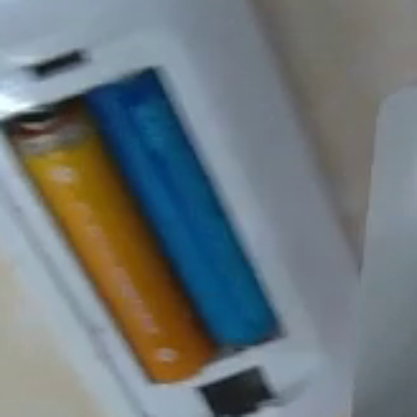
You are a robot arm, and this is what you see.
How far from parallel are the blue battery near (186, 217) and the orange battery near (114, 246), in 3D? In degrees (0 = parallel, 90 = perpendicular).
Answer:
2 degrees.
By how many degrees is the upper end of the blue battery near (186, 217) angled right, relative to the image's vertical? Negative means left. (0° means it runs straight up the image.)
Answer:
-27
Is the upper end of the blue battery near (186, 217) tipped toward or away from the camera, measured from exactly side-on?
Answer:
Toward.
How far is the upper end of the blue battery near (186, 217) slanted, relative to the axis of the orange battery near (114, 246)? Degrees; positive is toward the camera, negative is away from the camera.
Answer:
-1
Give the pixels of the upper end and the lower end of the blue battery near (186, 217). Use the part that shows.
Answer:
(117, 80) and (252, 347)
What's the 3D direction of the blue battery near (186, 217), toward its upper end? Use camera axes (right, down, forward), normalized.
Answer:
x=-0.37, y=-0.80, z=-0.47
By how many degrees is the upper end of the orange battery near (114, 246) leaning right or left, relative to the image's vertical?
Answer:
30 degrees left.
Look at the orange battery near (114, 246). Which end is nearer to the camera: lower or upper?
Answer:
Upper.
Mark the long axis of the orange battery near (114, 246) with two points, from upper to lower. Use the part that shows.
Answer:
(35, 109) and (190, 377)
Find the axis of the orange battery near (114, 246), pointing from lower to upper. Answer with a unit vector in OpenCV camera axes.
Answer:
x=-0.38, y=-0.78, z=-0.49
